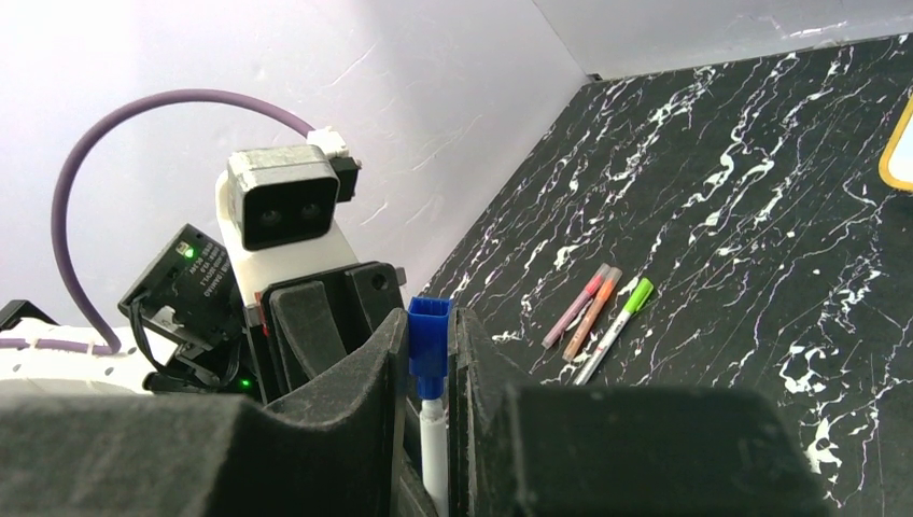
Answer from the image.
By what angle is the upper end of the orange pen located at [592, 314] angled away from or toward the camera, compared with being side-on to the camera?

Away by 15 degrees.

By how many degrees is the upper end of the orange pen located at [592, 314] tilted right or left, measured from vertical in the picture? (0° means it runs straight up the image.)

Right by 30 degrees.

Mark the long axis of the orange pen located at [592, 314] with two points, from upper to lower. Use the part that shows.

[618, 268] and [566, 360]

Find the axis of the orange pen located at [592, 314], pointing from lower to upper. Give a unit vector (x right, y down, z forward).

[0.54, -0.81, 0.22]

